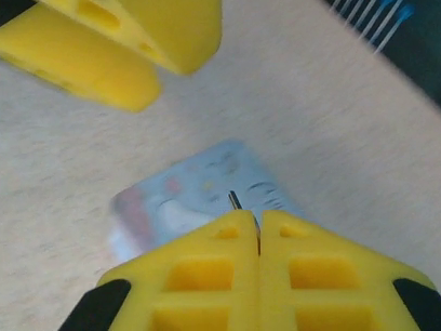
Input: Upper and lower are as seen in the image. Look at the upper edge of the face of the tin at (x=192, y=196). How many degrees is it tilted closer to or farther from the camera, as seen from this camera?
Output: Farther from the camera by 28 deg
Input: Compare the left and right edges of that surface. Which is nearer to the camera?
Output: The left edge
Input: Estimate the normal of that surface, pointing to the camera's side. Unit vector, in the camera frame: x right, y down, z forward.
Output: (0.25, -0.52, -0.82)
